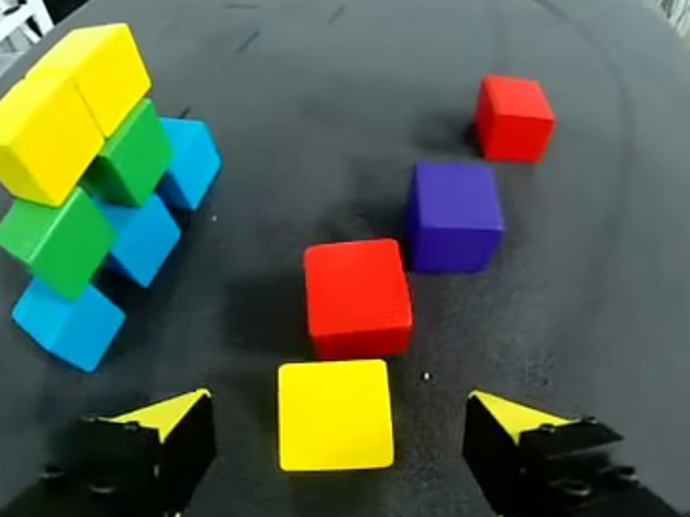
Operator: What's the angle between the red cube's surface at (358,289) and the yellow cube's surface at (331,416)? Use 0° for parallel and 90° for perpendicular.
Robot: 1°
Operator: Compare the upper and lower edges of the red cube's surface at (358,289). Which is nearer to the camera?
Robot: Lower
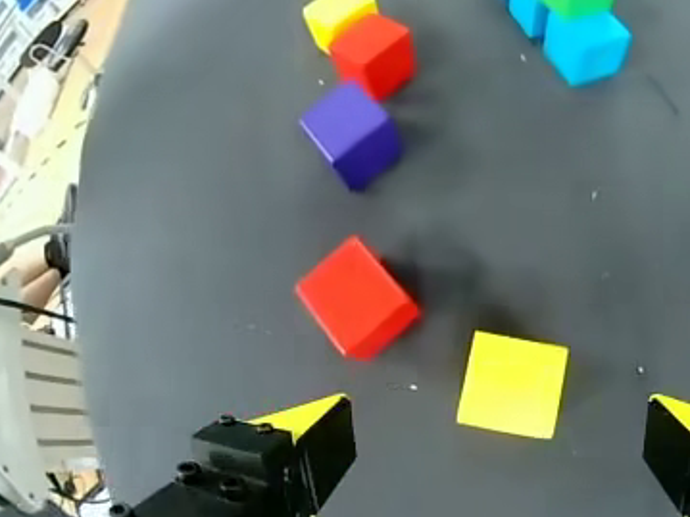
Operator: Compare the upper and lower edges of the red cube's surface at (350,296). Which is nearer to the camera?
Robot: Lower
